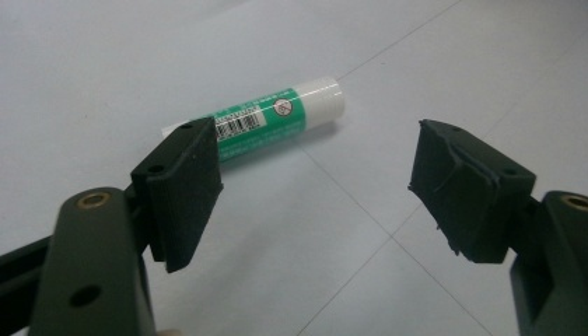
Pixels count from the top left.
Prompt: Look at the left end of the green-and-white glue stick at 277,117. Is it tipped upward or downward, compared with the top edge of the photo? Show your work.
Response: Ends: left 212,140; right 342,94
Result: downward

